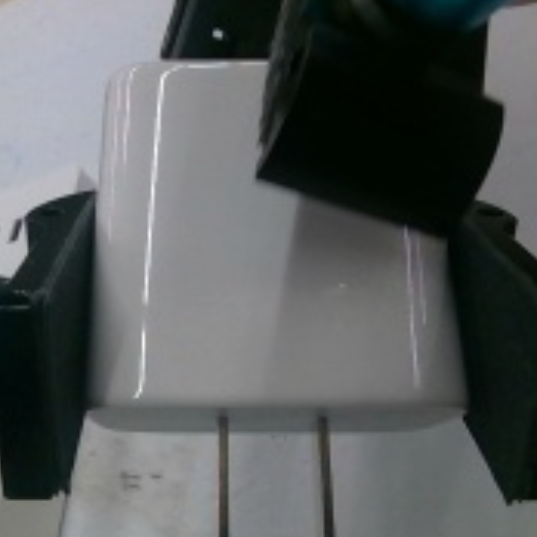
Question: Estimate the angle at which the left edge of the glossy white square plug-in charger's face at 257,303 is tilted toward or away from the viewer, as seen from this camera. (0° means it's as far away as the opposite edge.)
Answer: toward by 7°

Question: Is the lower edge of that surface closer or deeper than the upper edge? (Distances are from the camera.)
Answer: closer

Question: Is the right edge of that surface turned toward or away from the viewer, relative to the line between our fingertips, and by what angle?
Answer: away by 2°

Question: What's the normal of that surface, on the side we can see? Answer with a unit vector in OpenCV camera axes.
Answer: (0.13, -0.31, -0.94)

